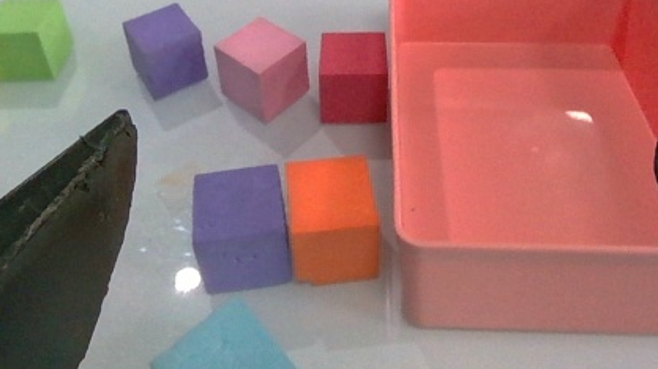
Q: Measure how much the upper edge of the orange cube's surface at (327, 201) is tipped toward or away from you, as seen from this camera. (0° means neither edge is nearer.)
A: 39° away
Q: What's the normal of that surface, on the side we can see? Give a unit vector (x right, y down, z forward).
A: (-0.01, -0.65, -0.76)
